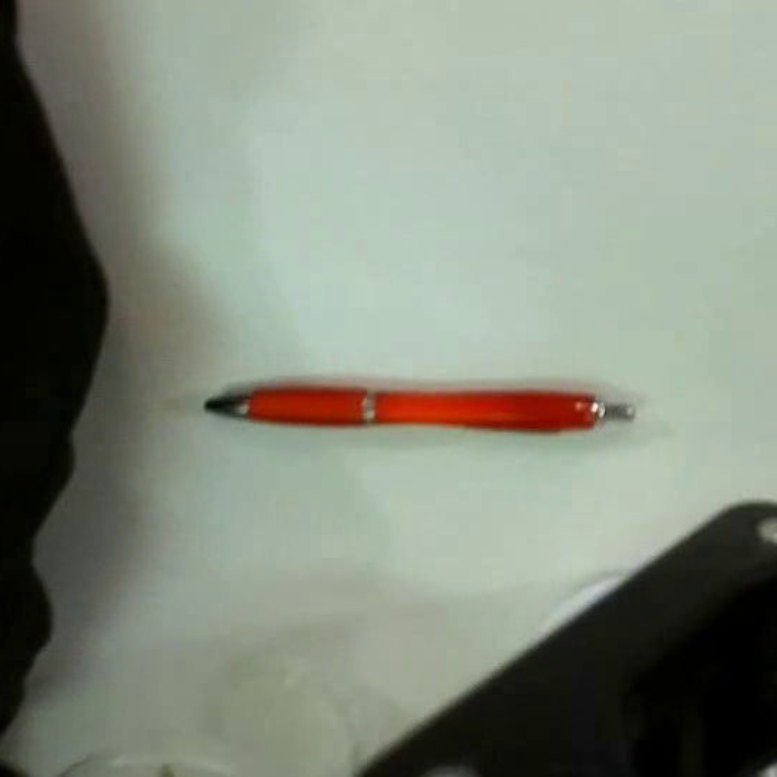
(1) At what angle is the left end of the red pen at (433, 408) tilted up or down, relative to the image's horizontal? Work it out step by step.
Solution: Ends: left (205, 401); right (633, 414)
Result: 2° up
